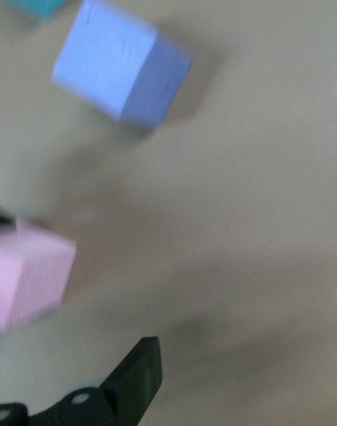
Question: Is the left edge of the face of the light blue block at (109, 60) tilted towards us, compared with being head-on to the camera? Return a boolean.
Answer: False

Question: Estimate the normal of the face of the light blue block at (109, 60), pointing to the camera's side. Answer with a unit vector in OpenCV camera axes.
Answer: [-0.42, 0.09, -0.90]

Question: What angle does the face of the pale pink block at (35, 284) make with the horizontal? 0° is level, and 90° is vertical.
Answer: 85°.

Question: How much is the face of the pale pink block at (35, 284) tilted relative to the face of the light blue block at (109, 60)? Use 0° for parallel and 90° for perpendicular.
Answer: 85°.

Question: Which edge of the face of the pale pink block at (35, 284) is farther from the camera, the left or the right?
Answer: Right.

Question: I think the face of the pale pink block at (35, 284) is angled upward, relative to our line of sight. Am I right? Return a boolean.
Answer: False

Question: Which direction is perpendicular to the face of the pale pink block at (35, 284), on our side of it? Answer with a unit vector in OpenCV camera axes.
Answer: [0.91, 0.31, -0.29]

